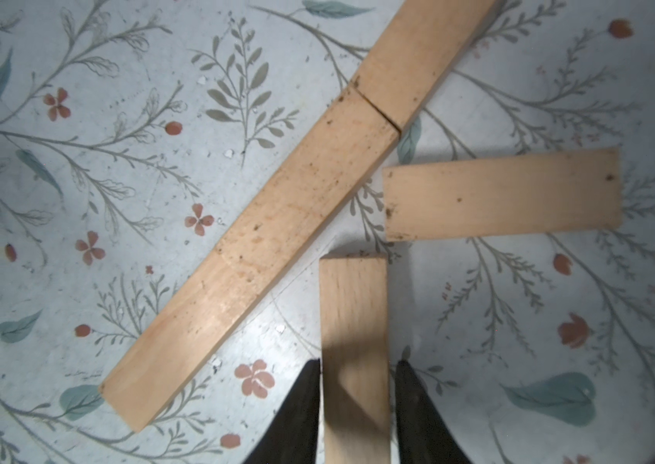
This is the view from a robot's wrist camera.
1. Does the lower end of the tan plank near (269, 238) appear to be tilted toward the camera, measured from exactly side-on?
No.
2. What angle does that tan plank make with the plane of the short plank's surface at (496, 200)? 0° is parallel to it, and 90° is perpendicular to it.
1 degree.
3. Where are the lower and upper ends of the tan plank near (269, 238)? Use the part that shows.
(116, 419) and (378, 108)
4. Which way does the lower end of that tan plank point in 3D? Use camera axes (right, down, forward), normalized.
x=-0.66, y=0.72, z=0.19
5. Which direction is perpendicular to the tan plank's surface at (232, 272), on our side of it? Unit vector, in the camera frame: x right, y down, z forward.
x=-0.21, y=0.07, z=-0.98
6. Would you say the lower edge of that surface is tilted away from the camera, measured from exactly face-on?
Yes.
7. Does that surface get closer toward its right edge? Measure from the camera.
Yes.
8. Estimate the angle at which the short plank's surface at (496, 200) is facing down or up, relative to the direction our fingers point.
23 degrees up.
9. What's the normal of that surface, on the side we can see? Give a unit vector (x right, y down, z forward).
x=-0.22, y=0.07, z=-0.97
